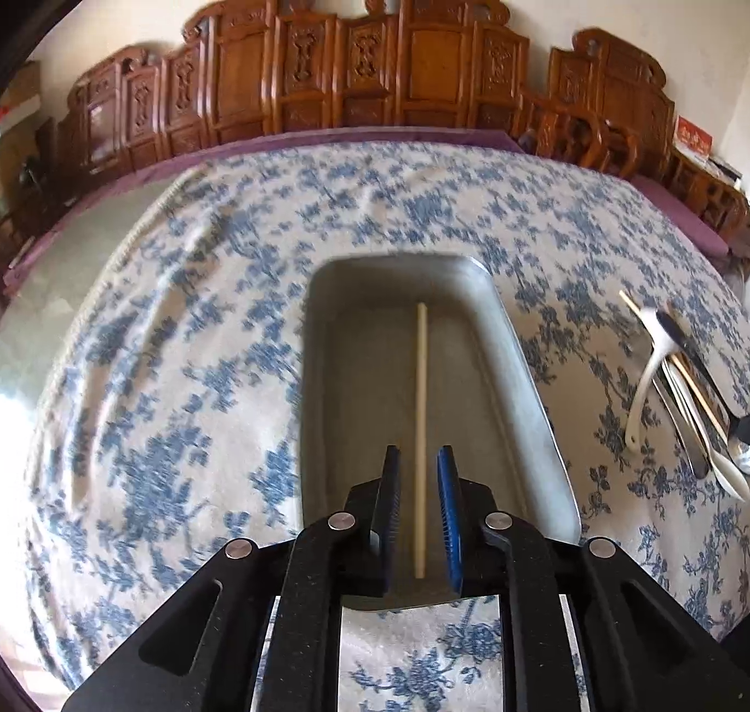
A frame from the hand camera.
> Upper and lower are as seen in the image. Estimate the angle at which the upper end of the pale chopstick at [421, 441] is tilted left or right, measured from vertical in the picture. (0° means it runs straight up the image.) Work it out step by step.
Ends: upper [422, 303]; lower [419, 578]
Result: right by 1 degree
